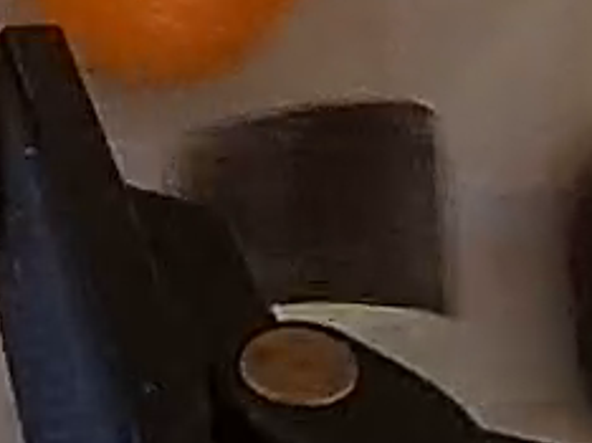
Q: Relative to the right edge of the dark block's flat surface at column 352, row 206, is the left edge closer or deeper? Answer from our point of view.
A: closer
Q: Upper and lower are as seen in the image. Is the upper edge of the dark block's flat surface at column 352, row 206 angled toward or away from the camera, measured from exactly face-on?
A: away
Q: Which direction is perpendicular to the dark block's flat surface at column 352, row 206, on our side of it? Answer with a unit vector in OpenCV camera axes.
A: (0.59, -0.21, -0.78)
